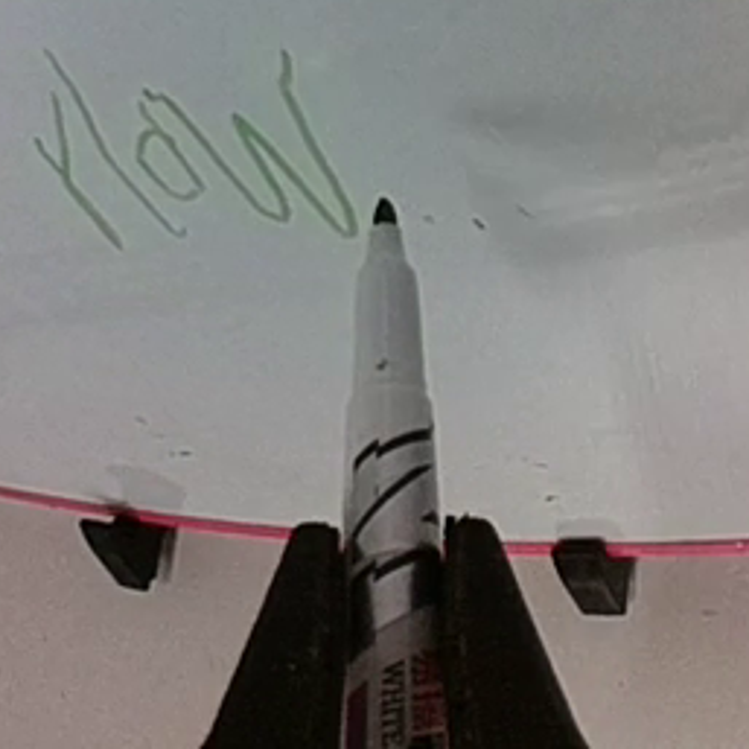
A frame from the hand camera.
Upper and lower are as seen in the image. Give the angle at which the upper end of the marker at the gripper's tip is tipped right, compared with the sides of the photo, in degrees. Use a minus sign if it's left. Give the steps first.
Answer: Ends: upper column 388, row 199; lower column 393, row 748
Result: -1
